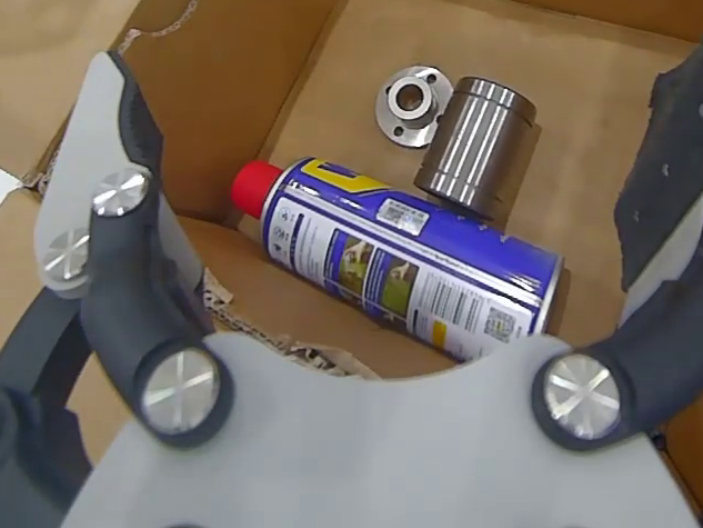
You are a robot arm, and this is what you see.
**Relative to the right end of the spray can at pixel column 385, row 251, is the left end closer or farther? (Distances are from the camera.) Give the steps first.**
Ends: left column 235, row 179; right column 545, row 326
Axis, right to left (right, down, forward): (-0.84, -0.41, 0.35)
Result: farther

